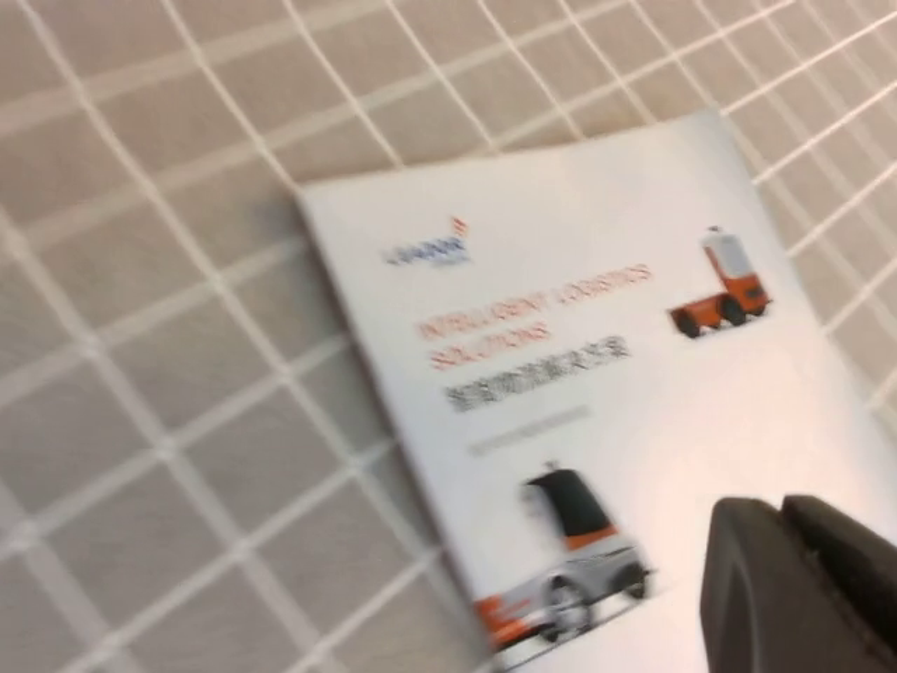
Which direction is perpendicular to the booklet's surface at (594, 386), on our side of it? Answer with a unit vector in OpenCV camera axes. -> x=0.36, y=-0.44, z=-0.82
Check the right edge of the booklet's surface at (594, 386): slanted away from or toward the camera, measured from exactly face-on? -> away from the camera
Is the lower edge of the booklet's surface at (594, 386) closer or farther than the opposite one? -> closer
